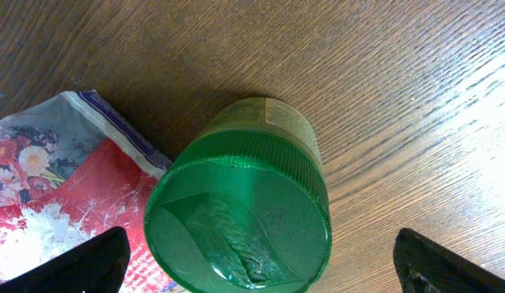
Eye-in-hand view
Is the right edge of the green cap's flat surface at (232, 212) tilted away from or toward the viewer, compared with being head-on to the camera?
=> toward the viewer
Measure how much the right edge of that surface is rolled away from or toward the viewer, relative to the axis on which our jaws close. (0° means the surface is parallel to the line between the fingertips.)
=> toward the viewer by 7°
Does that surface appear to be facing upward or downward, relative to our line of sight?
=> downward
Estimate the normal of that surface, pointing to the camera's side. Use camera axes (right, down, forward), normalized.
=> (-0.16, 0.36, -0.92)
